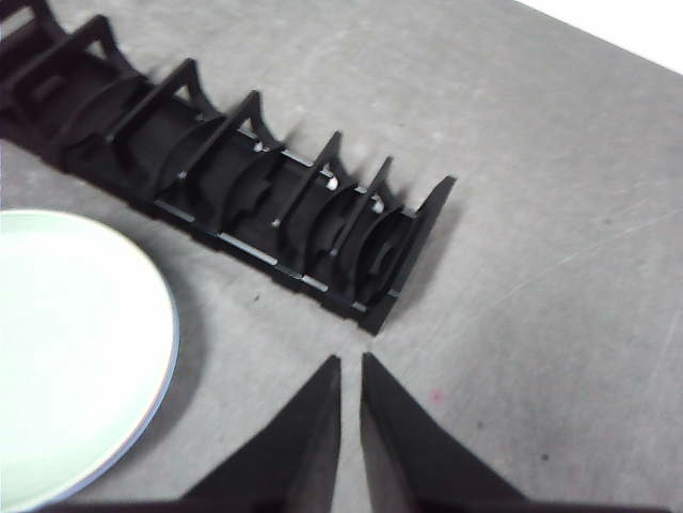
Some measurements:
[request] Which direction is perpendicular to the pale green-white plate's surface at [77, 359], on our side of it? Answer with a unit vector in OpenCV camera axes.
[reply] [0.18, -0.47, -0.86]
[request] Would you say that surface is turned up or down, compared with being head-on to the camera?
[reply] Up
